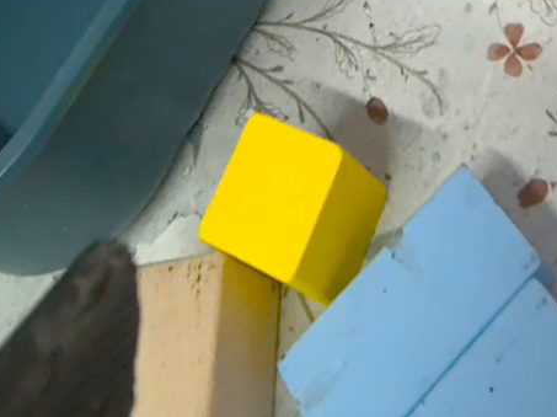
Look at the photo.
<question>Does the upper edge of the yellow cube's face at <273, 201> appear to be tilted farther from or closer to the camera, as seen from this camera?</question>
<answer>farther</answer>
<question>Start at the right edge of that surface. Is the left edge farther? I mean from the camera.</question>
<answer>yes</answer>
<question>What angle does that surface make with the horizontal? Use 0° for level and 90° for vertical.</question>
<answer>2°</answer>
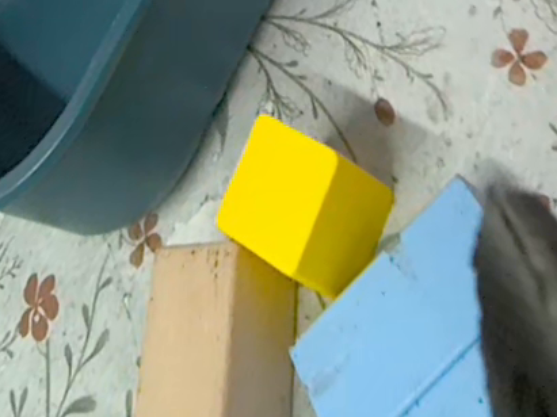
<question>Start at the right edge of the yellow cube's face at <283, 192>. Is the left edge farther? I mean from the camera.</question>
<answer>yes</answer>
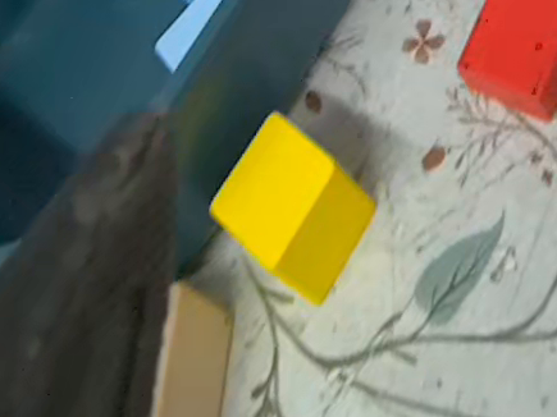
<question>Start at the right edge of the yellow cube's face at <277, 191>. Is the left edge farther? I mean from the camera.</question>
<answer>yes</answer>
